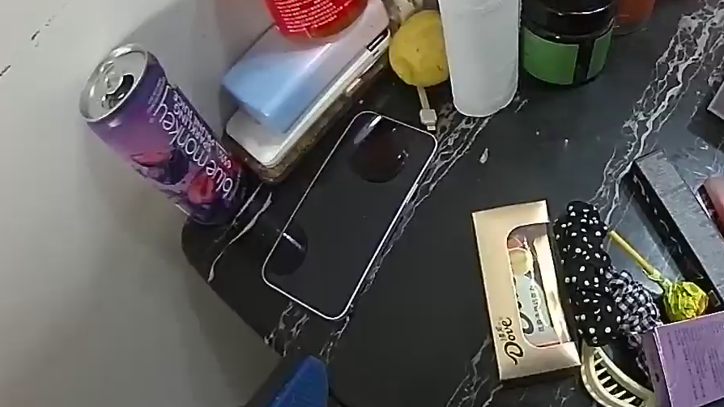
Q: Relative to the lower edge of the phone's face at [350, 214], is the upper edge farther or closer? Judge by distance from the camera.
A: farther
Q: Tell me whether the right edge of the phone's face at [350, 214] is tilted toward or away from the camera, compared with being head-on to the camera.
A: toward
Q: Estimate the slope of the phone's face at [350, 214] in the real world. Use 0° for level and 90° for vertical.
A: 2 degrees
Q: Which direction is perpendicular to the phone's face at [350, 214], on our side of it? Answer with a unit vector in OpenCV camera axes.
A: (-0.29, -0.39, -0.87)
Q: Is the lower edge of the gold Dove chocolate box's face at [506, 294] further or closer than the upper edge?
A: closer
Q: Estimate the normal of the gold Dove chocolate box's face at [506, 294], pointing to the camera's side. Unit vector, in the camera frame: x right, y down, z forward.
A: (-0.26, -0.41, -0.87)
